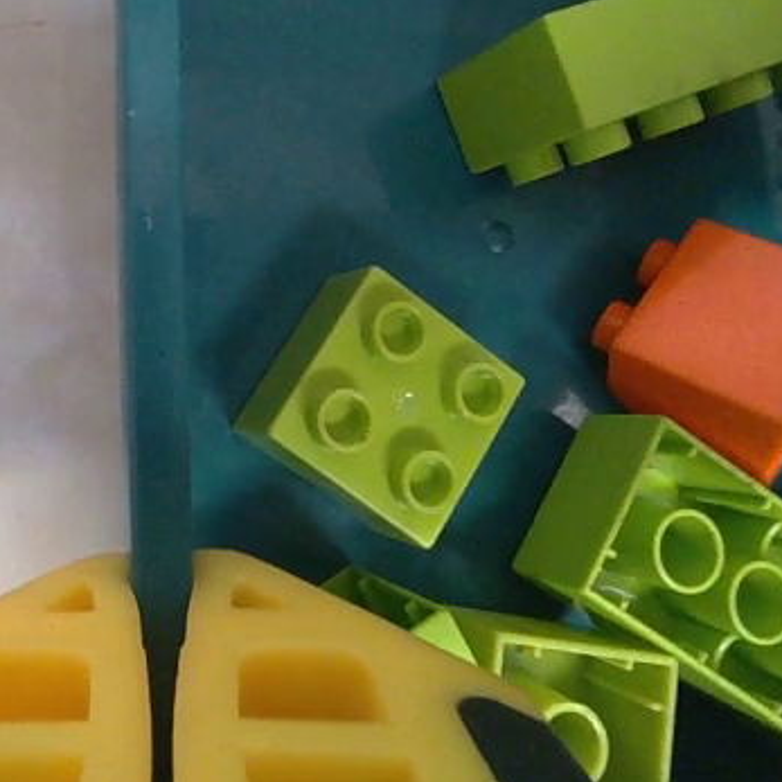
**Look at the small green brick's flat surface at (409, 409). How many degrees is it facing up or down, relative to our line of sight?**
1° up

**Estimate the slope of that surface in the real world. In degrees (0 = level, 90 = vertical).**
1°

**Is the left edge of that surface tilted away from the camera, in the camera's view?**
no

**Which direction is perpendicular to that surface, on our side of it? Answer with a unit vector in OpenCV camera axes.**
(0.39, -0.03, -0.92)

